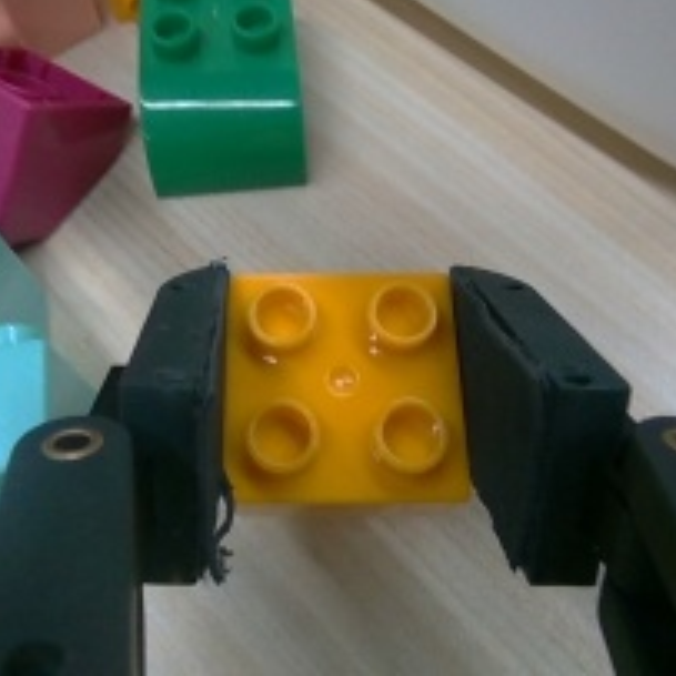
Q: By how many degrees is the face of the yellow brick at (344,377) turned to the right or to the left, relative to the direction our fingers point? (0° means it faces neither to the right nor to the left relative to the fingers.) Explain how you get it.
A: Normal (right, down, forward): x=0.05, y=-0.27, z=-0.96
Fingers: x=-0.09, y=-0.39, z=0.92
Result: Left by 3°
